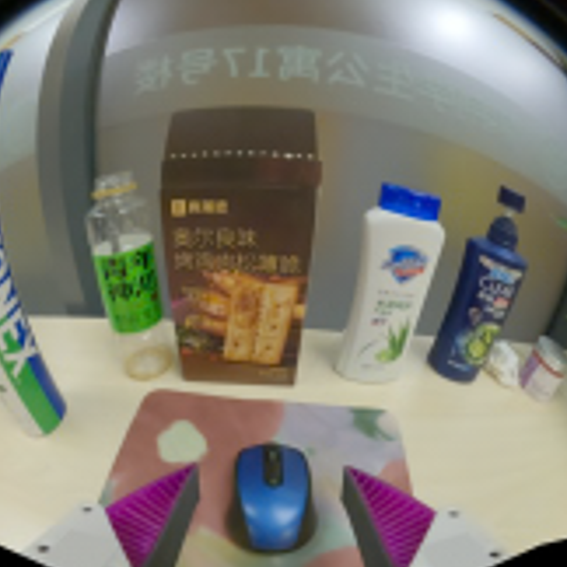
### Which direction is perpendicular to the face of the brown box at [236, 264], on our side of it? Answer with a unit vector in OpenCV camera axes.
[0.01, 0.44, -0.90]

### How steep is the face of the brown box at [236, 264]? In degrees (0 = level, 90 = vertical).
89 deg.

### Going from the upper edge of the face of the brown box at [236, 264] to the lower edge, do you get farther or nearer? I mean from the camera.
Farther.

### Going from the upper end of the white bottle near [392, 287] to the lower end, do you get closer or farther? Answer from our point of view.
Farther.

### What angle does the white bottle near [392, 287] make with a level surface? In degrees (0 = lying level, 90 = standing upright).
88 deg.

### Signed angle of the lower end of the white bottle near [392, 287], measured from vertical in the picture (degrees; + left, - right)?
15

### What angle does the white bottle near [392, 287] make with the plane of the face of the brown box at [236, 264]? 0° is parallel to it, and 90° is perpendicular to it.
2 deg.

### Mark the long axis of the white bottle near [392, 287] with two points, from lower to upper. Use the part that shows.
[362, 383] and [413, 190]

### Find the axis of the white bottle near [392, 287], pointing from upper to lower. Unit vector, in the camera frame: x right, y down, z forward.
[-0.09, 0.91, 0.40]

